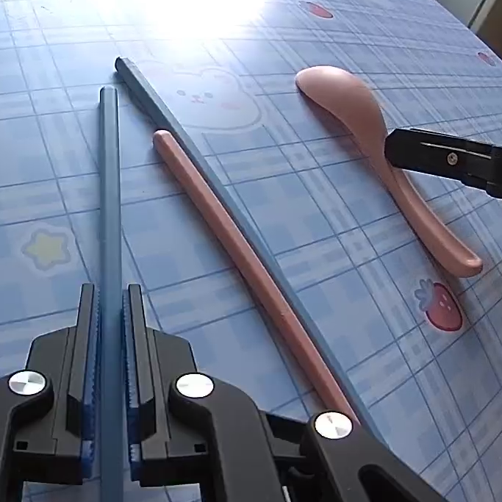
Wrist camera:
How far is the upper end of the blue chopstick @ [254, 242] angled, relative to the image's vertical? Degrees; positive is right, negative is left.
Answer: -34
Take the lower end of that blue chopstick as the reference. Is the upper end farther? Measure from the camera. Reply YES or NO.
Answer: YES
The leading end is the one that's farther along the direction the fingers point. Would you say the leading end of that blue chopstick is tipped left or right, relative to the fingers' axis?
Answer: Left.
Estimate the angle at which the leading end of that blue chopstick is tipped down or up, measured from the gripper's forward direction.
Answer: 38° up.
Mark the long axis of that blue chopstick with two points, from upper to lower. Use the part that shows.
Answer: [119, 56] and [374, 433]
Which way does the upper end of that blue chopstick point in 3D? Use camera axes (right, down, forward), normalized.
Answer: (-0.54, -0.80, 0.26)
